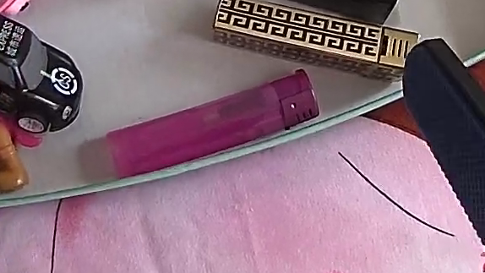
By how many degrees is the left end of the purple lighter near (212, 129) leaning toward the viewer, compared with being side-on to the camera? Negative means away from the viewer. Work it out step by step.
Ends: left (108, 160); right (315, 91)
Axis, right to left (right, down, forward): [-0.94, 0.34, -0.06]
Result: 1

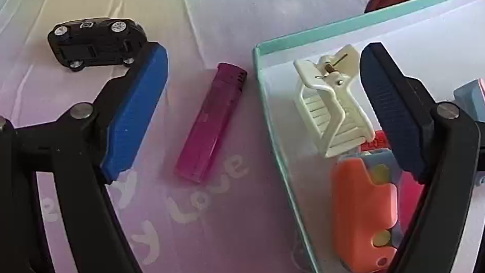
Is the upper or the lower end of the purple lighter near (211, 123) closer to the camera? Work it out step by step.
Ends: lower (186, 181); upper (236, 65)
Axis, upper to lower (right, down, forward): [-0.34, 0.92, -0.20]
Result: The lower end.

